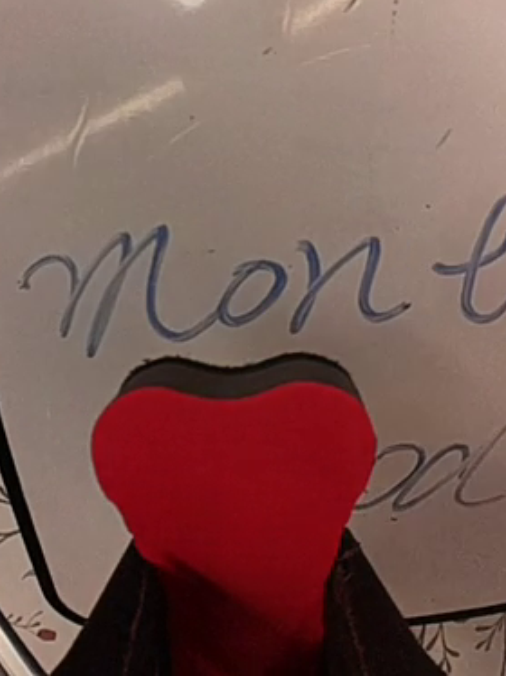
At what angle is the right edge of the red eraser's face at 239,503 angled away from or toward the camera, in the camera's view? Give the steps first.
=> Normal (right, down, forward): x=0.00, y=0.19, z=-0.98
Result: 1° toward the camera
